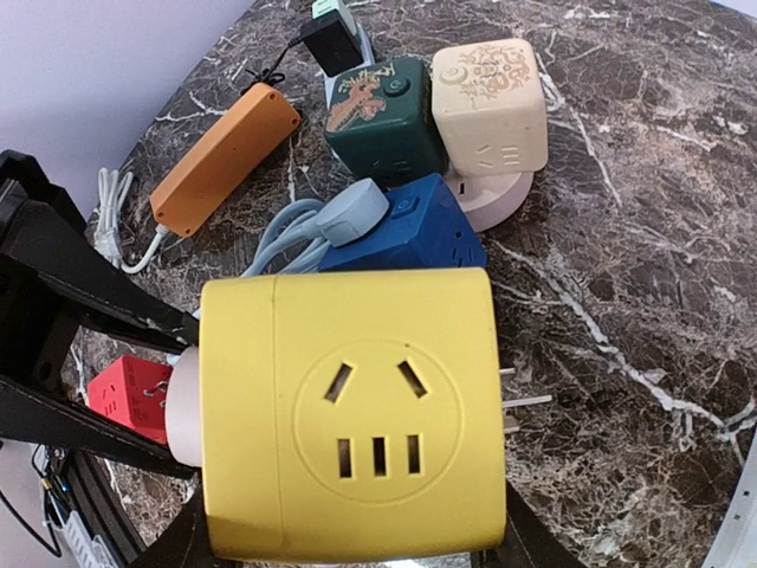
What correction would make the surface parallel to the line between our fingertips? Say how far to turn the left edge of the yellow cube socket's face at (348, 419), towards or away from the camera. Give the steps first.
Normal (right, down, forward): [0.05, -0.26, -0.97]
Line between the fingertips: [1.00, -0.01, 0.02]
Result: Turn it away from the camera by 2°.
